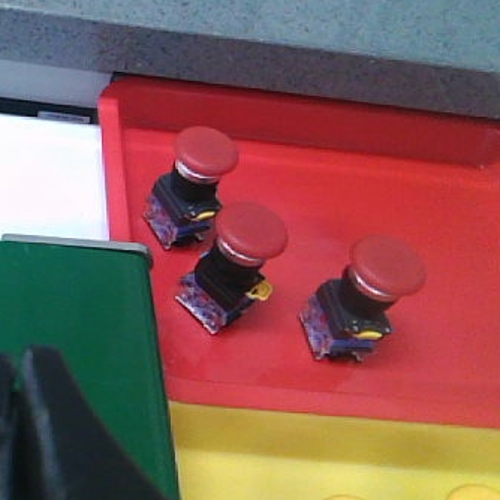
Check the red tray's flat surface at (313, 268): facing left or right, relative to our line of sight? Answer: right
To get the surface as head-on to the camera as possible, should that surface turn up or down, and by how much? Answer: turn it down by 41°
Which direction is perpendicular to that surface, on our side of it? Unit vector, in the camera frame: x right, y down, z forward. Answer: (0.34, -0.62, -0.71)
